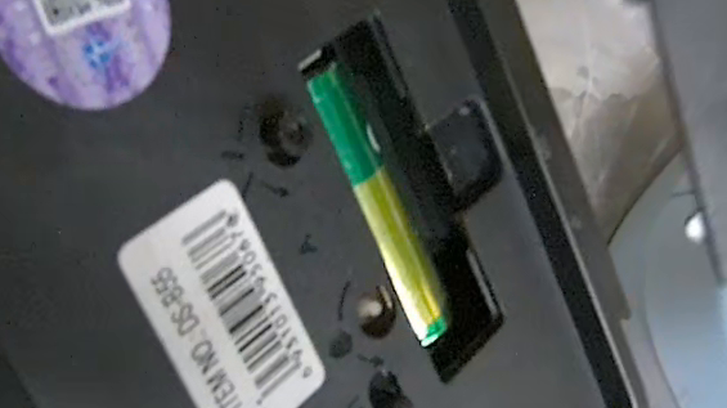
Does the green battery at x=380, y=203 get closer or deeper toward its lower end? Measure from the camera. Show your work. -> Ends: lower x=439, y=339; upper x=321, y=67
Axis, upper to lower (right, down, forward): (0.41, 0.88, 0.25)
Result: Deeper.
